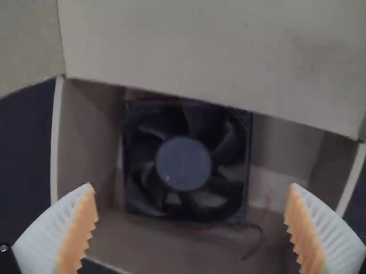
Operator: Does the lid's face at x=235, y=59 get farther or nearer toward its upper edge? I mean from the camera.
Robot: nearer
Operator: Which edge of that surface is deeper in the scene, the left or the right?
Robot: the left edge
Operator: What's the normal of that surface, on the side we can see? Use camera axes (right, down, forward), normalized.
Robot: (-0.32, 0.53, -0.78)
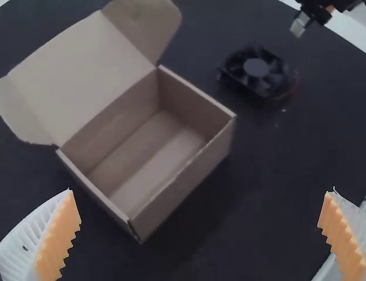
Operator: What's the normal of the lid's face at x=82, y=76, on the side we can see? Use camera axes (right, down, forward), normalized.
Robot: (0.30, -0.26, -0.92)
